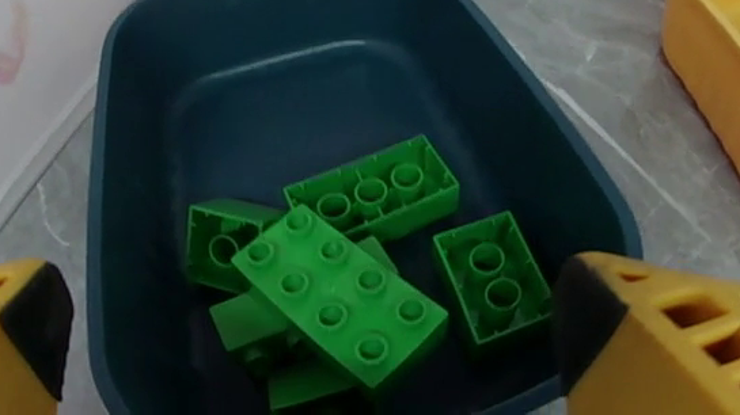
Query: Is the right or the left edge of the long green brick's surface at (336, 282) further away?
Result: left
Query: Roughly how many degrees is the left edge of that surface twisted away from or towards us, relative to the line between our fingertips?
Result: away by 10°
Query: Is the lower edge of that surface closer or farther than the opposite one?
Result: closer
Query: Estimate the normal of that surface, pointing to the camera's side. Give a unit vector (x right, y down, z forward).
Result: (-0.09, -0.51, -0.86)
